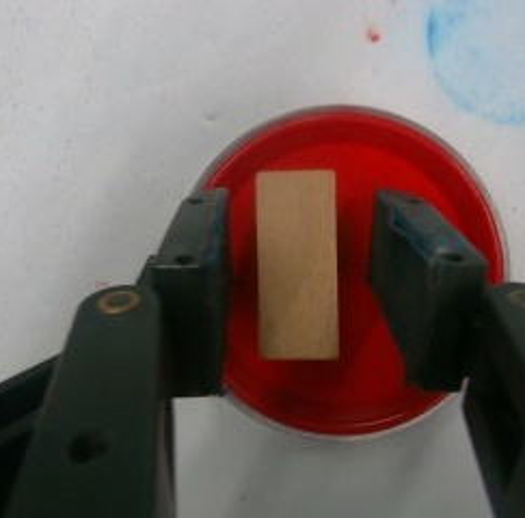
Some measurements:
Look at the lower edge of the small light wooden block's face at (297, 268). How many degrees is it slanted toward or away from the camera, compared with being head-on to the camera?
away by 3 degrees

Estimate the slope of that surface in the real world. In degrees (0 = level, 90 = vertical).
4 degrees

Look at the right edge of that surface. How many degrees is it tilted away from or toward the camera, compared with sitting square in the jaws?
toward by 2 degrees

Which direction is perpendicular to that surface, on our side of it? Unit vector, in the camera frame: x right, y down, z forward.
[-0.06, 0.04, -1.00]

